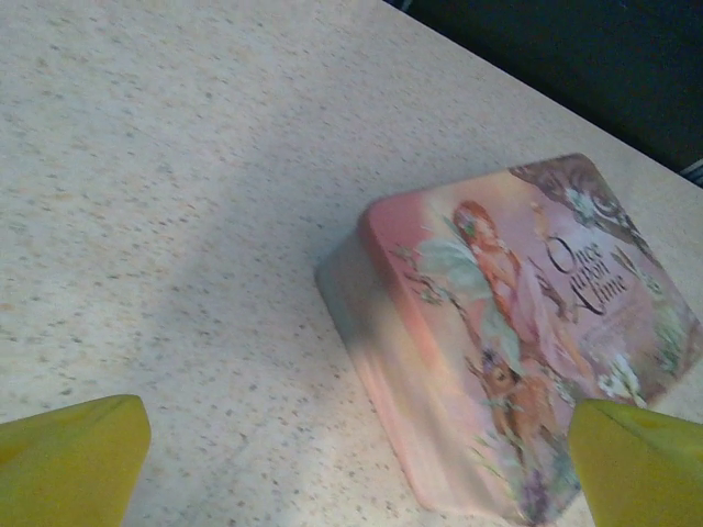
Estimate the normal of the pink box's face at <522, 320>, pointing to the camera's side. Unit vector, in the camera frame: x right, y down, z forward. (0.43, -0.40, -0.81)
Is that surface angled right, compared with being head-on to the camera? Yes
